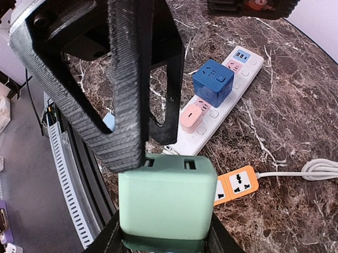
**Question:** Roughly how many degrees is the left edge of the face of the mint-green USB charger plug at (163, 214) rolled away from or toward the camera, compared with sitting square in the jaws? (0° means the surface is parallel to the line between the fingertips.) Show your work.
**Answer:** Normal (right, down, forward): x=-0.04, y=0.11, z=-0.99
Line between the fingertips: x=1.00, y=-0.01, z=0.02
Result: 3 degrees away from the camera.

